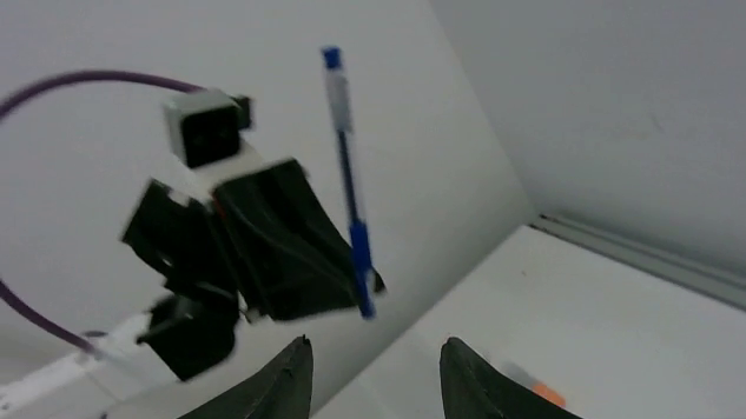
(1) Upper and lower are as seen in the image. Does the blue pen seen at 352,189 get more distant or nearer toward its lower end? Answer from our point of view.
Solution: More distant.
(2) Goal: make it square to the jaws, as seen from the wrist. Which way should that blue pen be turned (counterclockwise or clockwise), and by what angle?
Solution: Turn it 5° CW.
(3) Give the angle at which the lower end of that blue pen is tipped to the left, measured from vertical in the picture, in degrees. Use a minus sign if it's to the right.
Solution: -8
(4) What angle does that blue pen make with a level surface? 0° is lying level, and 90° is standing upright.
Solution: 62°.
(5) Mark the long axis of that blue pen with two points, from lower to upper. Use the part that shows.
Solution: 370,318 and 332,46
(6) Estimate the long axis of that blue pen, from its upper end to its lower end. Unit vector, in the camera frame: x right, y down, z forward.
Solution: x=0.10, y=0.89, z=0.45
